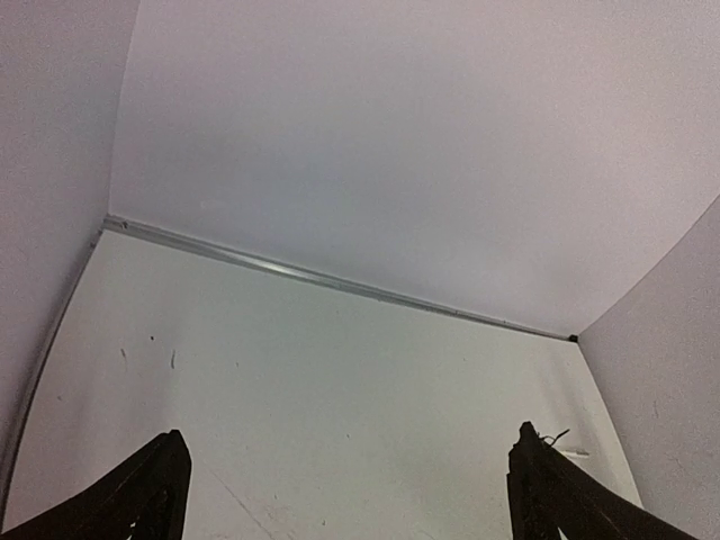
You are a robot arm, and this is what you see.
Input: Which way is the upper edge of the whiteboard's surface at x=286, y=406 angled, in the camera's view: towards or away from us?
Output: Away.
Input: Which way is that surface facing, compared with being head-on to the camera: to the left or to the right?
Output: Right.
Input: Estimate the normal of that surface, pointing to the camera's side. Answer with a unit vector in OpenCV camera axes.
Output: (0.44, -0.67, -0.60)
